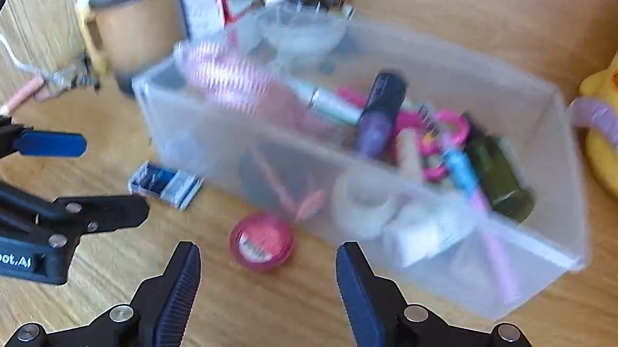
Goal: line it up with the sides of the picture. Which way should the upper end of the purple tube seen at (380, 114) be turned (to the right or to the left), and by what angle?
Turn it left by 18°
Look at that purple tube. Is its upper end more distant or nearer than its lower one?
More distant
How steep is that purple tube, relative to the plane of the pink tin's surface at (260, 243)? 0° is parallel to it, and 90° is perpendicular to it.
18°
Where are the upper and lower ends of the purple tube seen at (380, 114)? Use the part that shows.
(393, 72) and (365, 157)
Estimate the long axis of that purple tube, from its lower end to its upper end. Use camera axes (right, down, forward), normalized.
[0.38, -0.87, 0.31]
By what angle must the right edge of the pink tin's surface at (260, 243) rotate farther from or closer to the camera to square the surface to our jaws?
Turn it farther from the camera by 10°
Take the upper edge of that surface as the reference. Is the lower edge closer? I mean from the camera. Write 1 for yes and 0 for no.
1
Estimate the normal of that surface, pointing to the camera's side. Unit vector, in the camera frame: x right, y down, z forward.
[-0.07, -0.65, -0.76]
